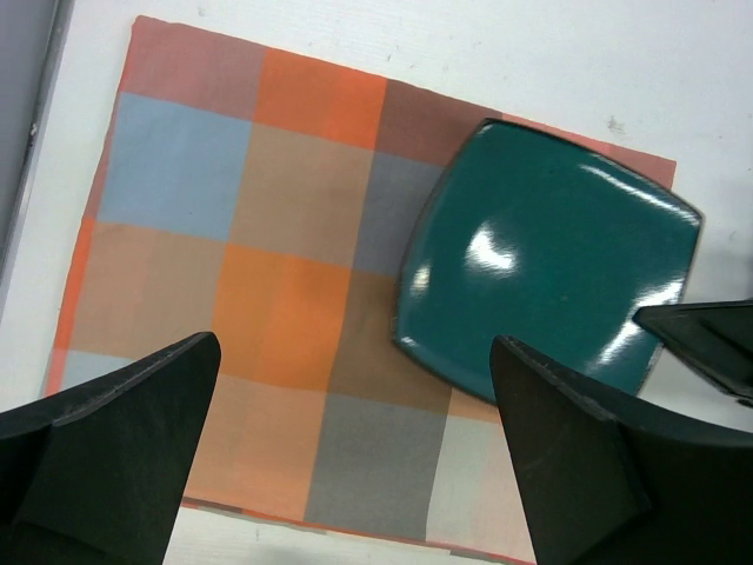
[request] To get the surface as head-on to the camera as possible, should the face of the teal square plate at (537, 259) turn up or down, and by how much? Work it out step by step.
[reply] Normal (right, down, forward): x=-0.03, y=-0.03, z=-1.00
Result: turn it down by 5 deg
